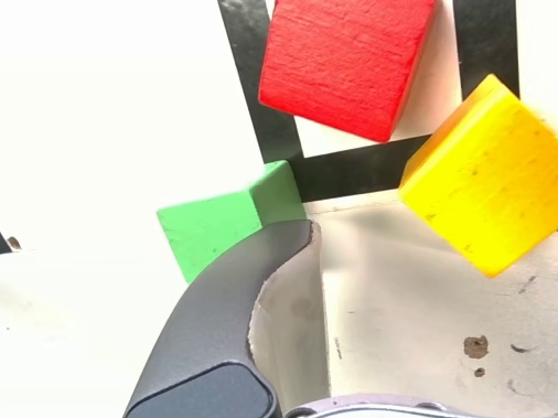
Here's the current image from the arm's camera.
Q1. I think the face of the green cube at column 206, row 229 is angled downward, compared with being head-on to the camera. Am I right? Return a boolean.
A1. True

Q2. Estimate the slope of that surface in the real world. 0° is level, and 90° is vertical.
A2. 1 degree.

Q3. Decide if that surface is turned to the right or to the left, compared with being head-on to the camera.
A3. Left.

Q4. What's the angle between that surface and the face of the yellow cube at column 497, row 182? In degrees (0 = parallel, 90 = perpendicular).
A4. 0 degrees.

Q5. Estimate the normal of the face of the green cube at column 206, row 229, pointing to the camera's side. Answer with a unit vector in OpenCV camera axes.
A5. (-0.35, 0.33, -0.88)

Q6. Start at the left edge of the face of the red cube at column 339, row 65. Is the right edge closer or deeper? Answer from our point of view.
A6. Closer.

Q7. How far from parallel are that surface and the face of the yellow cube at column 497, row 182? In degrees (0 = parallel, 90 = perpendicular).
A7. 1 degree.

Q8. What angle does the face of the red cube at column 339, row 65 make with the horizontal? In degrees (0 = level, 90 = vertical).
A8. 0 degrees.

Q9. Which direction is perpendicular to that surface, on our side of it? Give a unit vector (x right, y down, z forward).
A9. (-0.34, 0.34, -0.88)

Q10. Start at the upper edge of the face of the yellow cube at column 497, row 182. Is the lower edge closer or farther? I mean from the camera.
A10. Farther.

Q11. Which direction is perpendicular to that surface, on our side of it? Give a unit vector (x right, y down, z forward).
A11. (-0.35, 0.34, -0.87)

